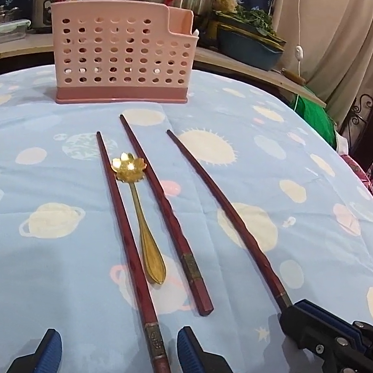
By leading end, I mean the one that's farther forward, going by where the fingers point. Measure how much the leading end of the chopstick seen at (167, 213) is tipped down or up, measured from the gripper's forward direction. Up by 42°
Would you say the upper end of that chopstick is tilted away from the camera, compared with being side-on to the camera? Yep
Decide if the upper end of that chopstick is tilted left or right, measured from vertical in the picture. Left
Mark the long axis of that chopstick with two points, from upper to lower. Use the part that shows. (121, 114) and (207, 315)
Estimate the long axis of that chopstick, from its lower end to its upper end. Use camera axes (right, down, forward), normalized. (-0.35, -0.65, 0.68)
